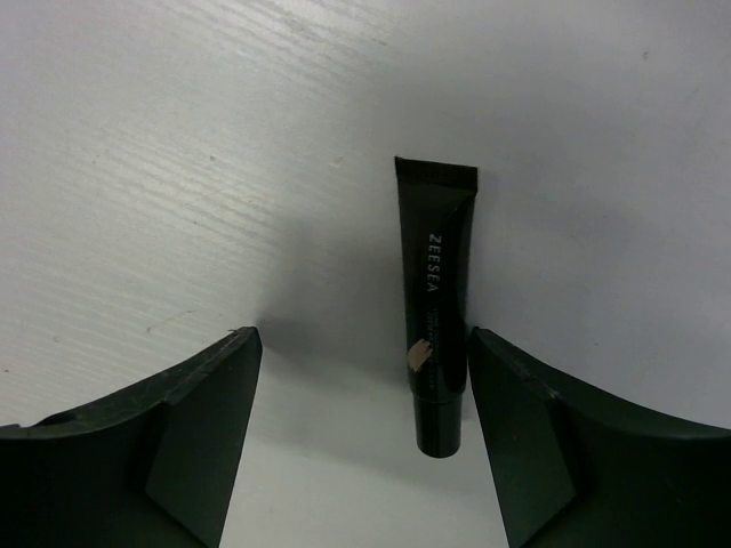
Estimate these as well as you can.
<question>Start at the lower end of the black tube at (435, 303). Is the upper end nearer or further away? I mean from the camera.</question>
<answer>Nearer.</answer>
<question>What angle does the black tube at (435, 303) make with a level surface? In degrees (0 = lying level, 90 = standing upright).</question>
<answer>3 degrees.</answer>
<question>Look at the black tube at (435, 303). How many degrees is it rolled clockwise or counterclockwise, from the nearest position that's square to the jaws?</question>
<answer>3 degrees counterclockwise.</answer>
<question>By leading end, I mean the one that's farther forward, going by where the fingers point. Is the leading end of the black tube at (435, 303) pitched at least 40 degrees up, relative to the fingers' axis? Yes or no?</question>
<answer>Yes.</answer>
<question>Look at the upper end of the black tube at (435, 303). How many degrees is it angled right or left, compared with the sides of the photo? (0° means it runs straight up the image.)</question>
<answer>0 degrees.</answer>
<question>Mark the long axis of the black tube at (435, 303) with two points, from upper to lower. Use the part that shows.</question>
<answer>(434, 156) and (435, 457)</answer>
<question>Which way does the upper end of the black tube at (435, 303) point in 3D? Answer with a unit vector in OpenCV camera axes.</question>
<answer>(-0.06, -0.94, -0.34)</answer>
